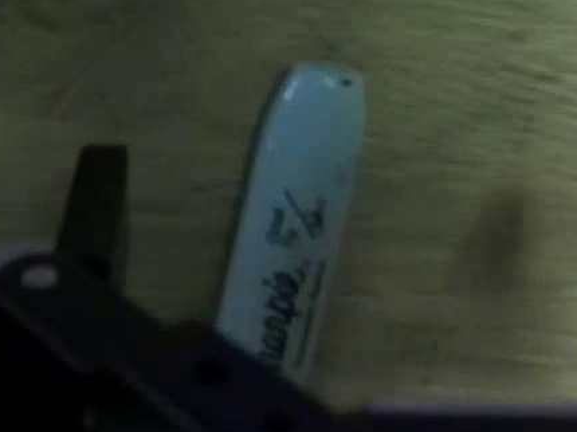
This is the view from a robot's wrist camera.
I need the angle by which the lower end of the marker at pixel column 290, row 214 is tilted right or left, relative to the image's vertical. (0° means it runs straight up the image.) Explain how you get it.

Ends: lower column 264, row 373; upper column 315, row 61
Result: Left by 9 degrees

